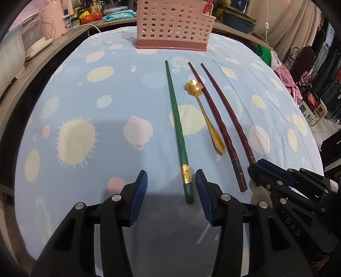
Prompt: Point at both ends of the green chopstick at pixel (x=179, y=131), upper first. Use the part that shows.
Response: (x=165, y=60) and (x=190, y=203)

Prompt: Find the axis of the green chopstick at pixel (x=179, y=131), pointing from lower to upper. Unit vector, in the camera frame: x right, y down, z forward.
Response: x=-0.11, y=-0.88, z=0.46

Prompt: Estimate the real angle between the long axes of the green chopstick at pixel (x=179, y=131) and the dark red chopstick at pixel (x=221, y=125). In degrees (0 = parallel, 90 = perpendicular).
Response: 5 degrees

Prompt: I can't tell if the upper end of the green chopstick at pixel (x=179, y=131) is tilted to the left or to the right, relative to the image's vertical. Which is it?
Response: left

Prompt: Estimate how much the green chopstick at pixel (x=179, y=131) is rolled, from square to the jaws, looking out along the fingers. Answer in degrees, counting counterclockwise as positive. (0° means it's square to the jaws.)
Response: 9

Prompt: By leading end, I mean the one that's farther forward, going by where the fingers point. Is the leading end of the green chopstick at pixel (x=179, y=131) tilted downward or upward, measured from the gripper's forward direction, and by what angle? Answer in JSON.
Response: {"direction": "up", "degrees": 47}

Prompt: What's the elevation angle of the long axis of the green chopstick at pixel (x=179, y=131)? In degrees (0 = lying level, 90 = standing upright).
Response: 1 degree

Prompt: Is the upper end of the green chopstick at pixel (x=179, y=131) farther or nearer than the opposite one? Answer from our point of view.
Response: farther

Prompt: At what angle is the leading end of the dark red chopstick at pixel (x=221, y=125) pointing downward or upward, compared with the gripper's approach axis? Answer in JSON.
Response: {"direction": "up", "degrees": 48}

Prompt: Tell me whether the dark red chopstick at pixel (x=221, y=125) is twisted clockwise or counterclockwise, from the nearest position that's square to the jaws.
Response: CCW

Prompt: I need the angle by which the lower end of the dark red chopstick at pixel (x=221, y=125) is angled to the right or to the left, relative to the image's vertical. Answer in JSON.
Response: {"direction": "right", "degrees": 23}

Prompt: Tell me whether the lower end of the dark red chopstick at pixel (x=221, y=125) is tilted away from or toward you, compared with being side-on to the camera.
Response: toward

